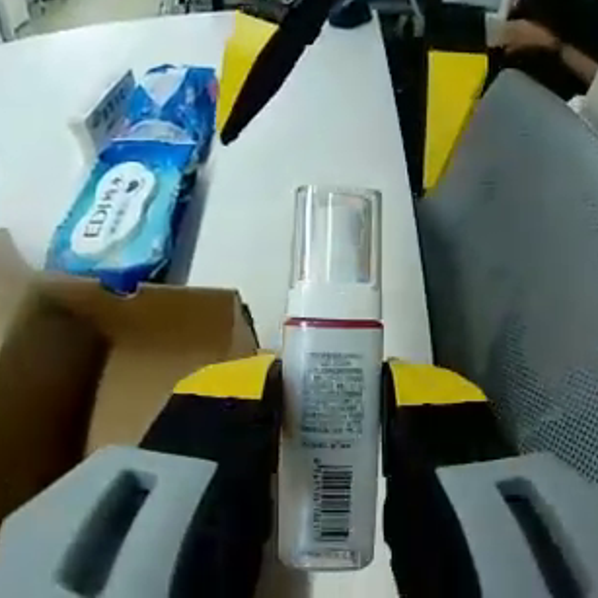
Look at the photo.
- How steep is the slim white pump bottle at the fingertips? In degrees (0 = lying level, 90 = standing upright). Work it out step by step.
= Ends: upper (337,186); lower (328,571)
Axis, lower to upper (right, down, forward): [0.05, -0.98, 0.18]
Up: [-0.06, -0.50, -0.86]
Result: 19°.
